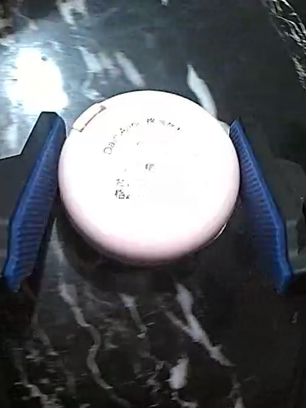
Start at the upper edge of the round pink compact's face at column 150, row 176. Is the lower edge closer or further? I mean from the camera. Closer
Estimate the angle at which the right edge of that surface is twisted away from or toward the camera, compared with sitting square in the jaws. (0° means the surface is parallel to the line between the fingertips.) Away by 3°
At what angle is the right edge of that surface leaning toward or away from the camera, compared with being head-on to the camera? Away by 5°
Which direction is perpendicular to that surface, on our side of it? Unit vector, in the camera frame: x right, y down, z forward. [0.09, -0.23, -0.97]
